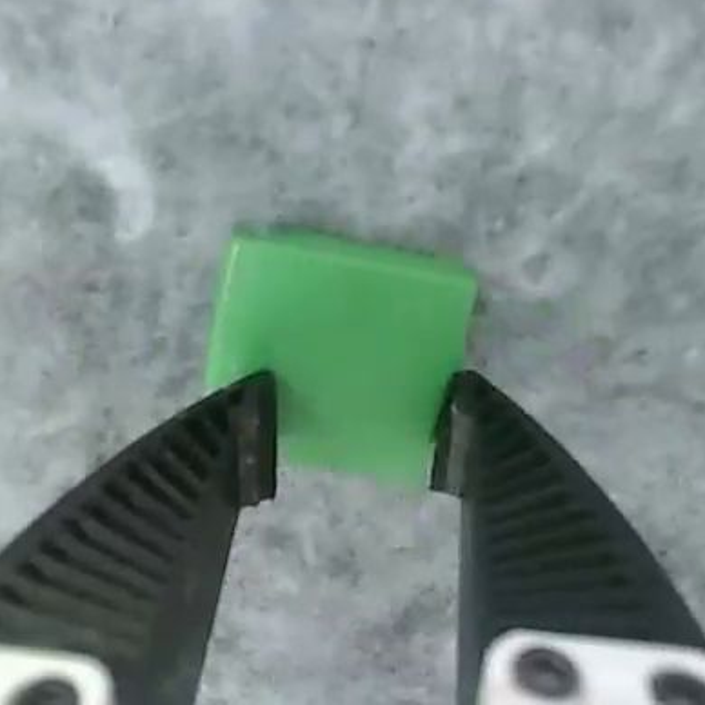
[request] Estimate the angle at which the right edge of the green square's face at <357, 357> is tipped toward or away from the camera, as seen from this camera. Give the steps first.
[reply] Normal (right, down, forward): (-0.04, 0.42, -0.91)
Result: 2° toward
